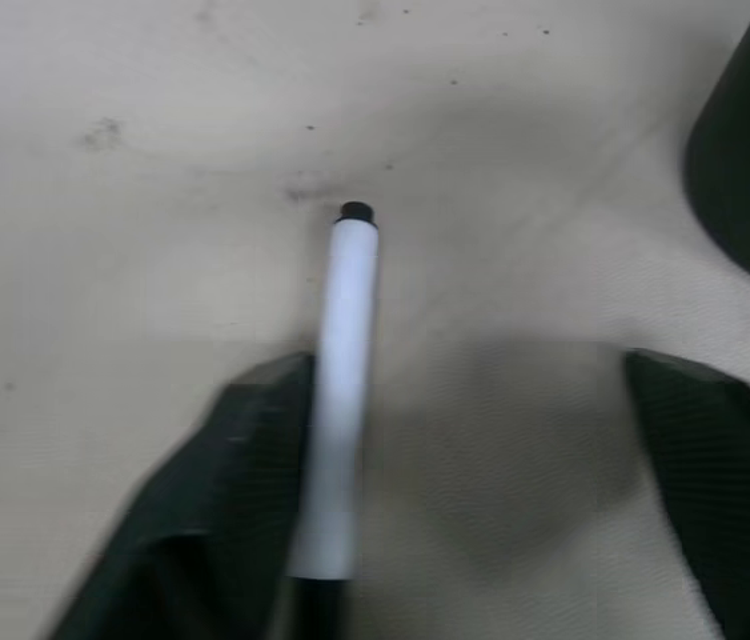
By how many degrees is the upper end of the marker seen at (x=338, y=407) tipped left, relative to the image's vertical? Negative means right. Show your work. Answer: Ends: upper (x=361, y=202); lower (x=314, y=639)
Result: -6
